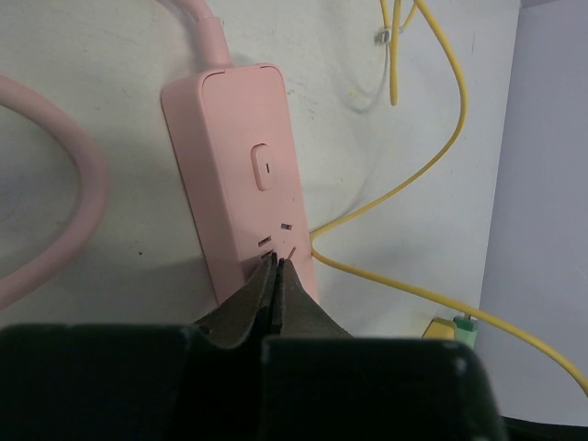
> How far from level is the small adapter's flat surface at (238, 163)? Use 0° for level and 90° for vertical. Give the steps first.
Normal (right, down, forward): (0.76, 0.14, -0.64)
Up: (0.77, 0.13, -0.63)
Result: 1 deg
